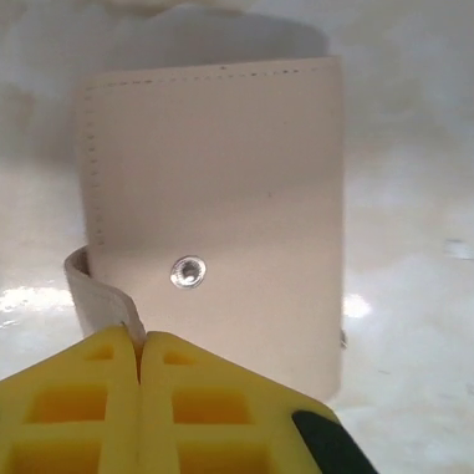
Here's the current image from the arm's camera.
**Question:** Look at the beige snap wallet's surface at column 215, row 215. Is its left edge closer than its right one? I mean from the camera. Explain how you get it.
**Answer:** Normal (right, down, forward): [0.53, 0.27, -0.80]
Result: yes

